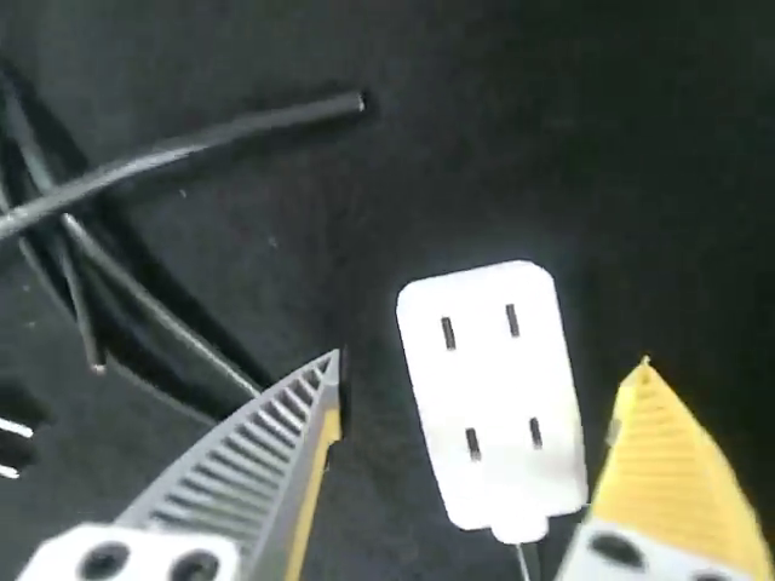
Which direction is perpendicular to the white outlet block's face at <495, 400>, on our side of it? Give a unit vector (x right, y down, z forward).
x=-0.12, y=0.12, z=-0.99

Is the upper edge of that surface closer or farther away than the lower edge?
Closer

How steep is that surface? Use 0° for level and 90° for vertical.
3 deg

